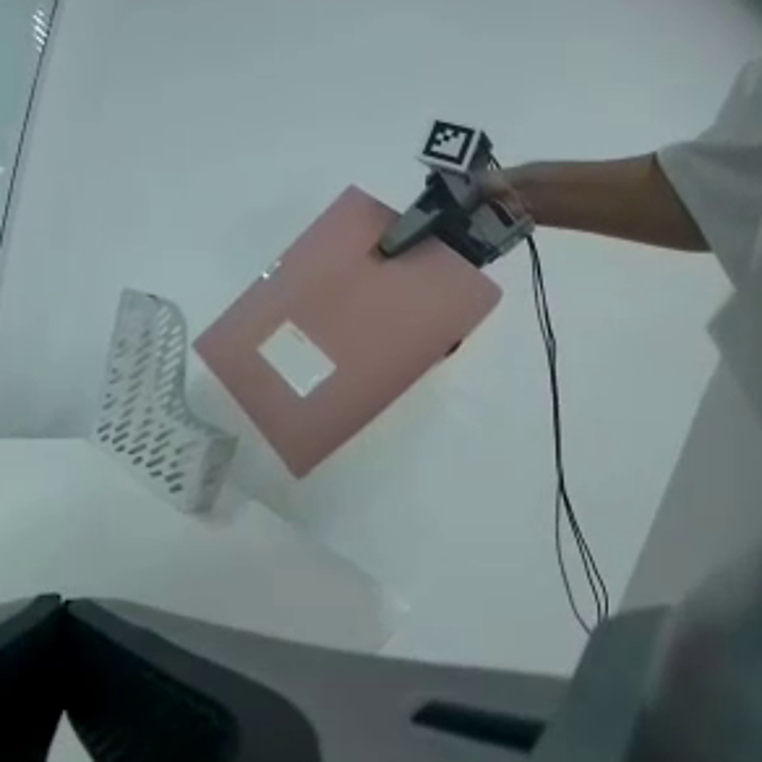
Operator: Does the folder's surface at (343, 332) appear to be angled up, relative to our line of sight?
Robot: yes
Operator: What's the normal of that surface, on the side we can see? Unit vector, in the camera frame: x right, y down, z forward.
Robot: (-0.03, -0.20, -0.98)
